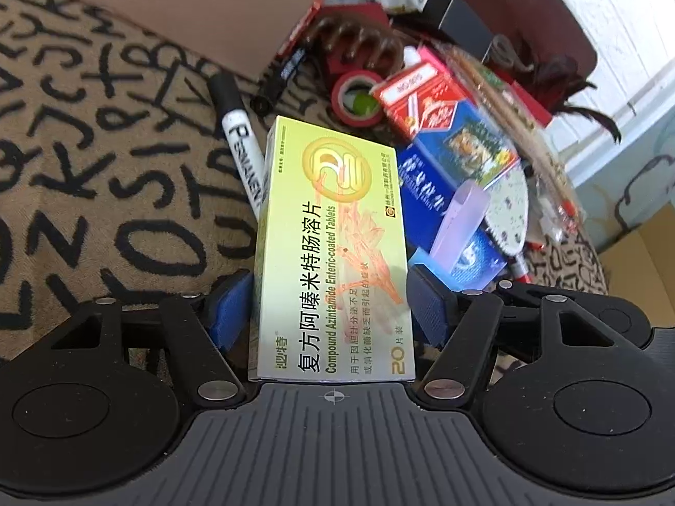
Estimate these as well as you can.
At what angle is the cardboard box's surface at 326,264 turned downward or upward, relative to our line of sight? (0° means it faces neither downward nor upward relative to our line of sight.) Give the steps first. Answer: Normal (right, down, forward): [0.39, -0.33, -0.86]
Result: 19 degrees upward
